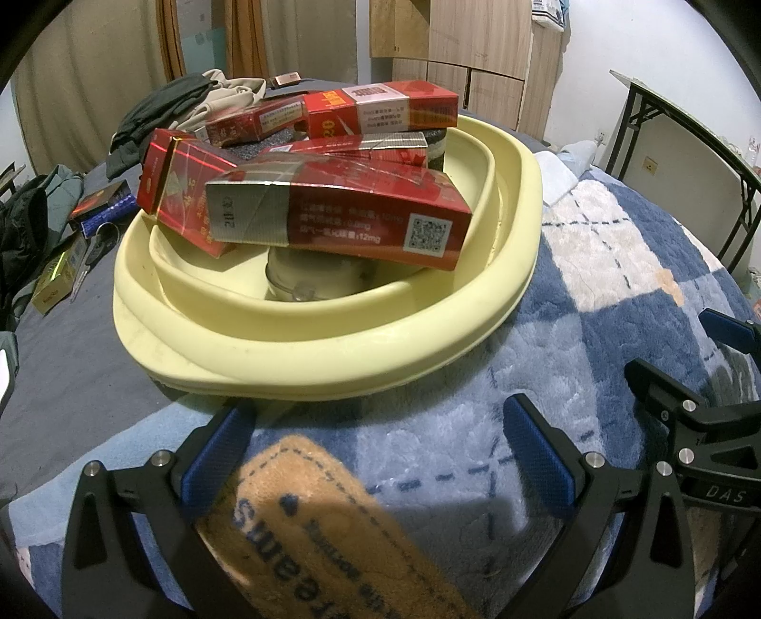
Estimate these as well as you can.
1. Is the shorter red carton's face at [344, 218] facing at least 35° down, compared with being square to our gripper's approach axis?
no
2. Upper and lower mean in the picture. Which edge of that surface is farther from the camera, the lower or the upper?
lower
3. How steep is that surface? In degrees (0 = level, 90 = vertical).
72°
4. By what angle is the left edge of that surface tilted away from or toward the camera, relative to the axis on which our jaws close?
away by 4°
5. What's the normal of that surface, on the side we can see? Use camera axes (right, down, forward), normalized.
[-0.05, 0.61, -0.79]
